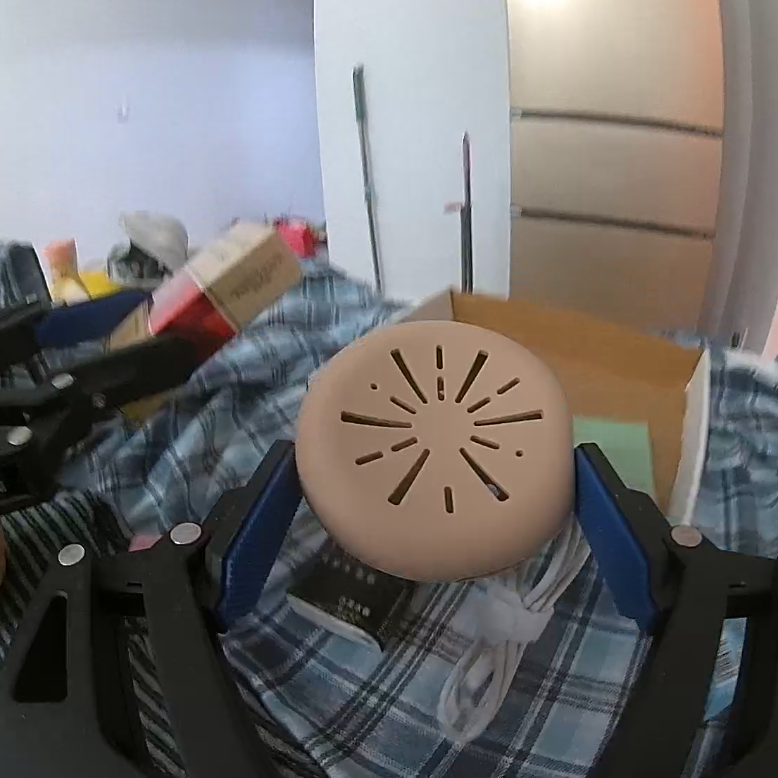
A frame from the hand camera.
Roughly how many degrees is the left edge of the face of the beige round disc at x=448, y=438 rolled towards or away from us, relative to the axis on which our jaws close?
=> 2° towards us
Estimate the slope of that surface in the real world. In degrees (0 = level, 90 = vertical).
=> 18°
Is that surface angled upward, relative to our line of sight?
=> yep
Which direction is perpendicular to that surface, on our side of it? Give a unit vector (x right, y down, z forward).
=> x=-0.04, y=-0.59, z=-0.81
